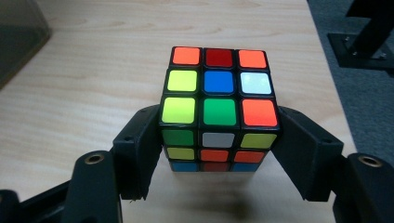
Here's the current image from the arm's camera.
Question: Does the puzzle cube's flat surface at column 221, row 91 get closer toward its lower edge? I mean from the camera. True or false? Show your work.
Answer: Normal (right, down, forward): (0.02, -0.52, -0.85)
Result: True.

